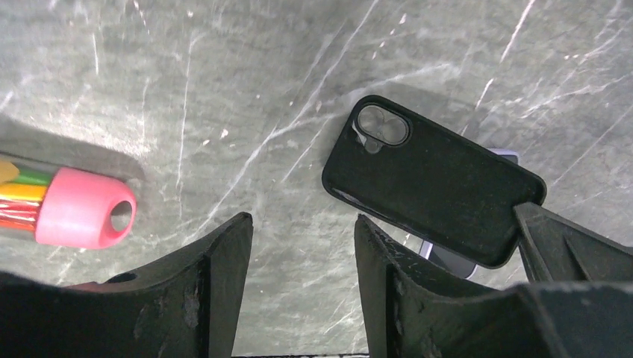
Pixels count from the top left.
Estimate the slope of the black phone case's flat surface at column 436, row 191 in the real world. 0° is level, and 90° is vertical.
30 degrees
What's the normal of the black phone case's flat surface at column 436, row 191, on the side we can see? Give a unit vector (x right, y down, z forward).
x=-0.08, y=0.13, z=-0.99
